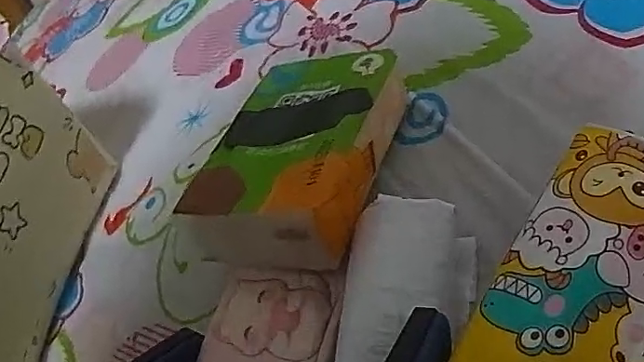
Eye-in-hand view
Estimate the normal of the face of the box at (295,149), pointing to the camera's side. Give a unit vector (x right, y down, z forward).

(-0.41, -0.66, -0.63)

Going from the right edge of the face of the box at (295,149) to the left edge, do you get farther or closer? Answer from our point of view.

farther

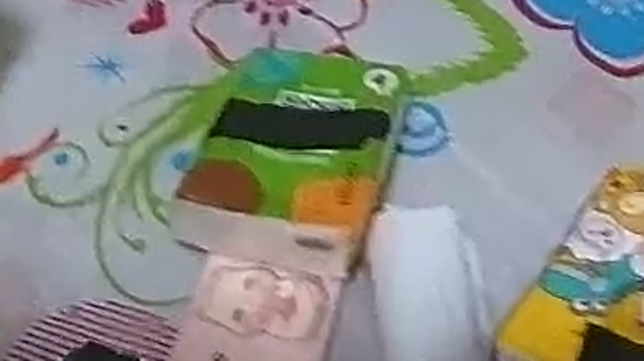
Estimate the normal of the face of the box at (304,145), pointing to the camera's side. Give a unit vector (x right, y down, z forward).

(-0.06, -0.67, -0.74)

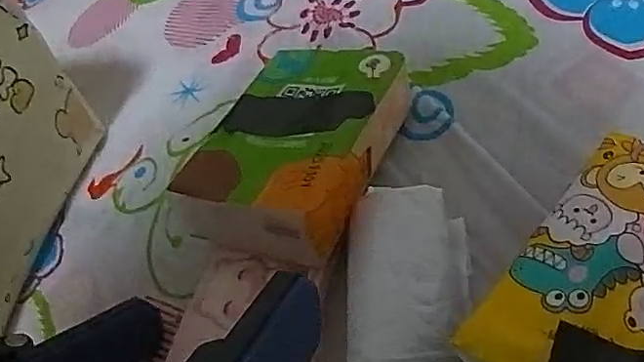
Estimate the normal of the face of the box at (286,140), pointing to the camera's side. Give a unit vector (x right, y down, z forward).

(-0.32, -0.68, -0.66)

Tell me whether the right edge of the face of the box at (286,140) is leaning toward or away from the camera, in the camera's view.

toward

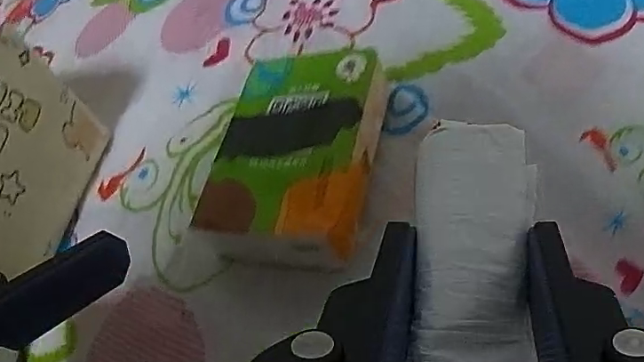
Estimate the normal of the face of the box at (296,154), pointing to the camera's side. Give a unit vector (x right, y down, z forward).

(-0.42, -0.49, -0.76)

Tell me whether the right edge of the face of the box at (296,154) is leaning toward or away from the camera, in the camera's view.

toward

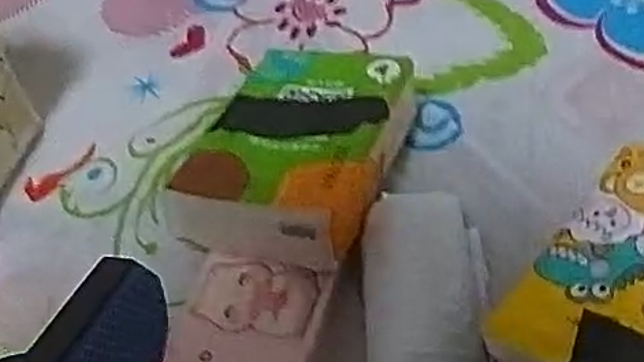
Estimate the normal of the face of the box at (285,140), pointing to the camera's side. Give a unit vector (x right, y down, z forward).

(-0.19, -0.73, -0.66)

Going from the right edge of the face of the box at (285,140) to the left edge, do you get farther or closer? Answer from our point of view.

farther

